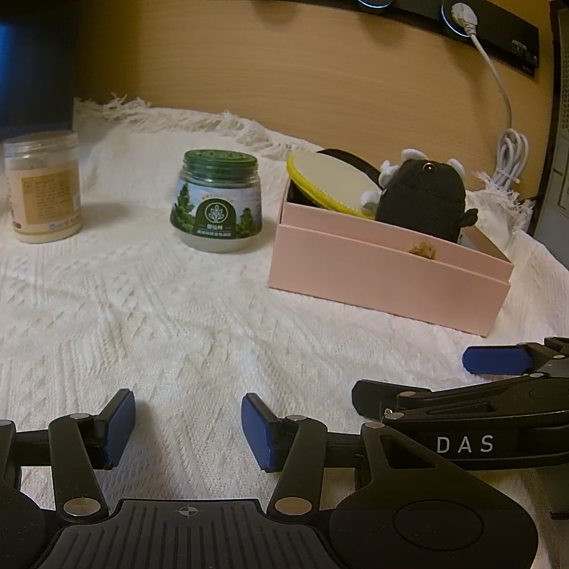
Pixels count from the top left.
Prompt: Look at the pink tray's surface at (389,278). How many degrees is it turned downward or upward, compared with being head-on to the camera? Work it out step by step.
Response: Normal (right, down, forward): (-0.07, 0.48, -0.88)
Result: 28° down

